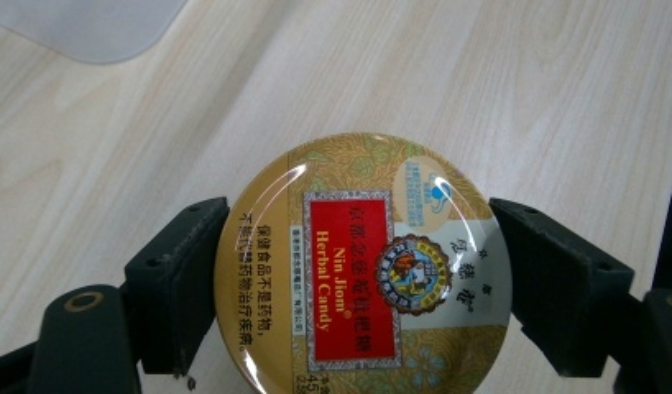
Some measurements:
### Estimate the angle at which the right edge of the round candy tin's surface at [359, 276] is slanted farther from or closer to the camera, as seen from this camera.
Farther by 7°.

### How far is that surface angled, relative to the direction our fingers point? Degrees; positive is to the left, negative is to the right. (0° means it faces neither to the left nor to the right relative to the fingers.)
-2

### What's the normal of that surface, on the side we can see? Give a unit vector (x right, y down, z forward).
(0.05, -0.16, -0.99)

